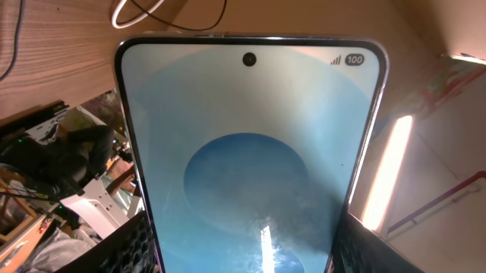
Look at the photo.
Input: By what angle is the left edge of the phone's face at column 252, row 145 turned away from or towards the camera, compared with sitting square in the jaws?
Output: 2 degrees away
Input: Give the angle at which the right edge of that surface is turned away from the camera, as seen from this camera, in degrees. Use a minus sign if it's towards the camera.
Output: 0
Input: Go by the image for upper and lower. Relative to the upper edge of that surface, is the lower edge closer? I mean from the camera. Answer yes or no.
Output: no
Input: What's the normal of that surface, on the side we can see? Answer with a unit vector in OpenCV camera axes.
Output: [-0.03, 0.43, -0.90]
